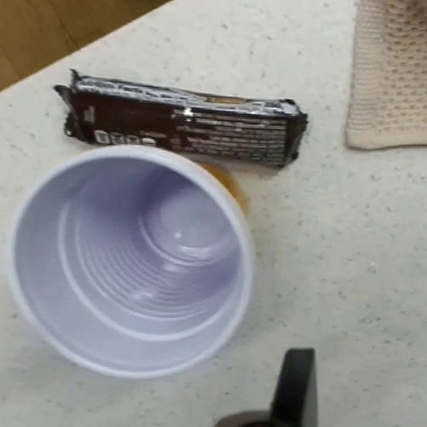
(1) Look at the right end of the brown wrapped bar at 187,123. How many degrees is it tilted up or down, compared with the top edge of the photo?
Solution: 9° down
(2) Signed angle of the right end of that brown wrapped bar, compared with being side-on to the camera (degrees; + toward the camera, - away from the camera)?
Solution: 11
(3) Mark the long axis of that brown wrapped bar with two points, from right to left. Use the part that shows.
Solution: 305,141 and 53,102
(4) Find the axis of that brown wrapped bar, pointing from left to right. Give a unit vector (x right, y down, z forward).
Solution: x=0.98, y=0.12, z=-0.13
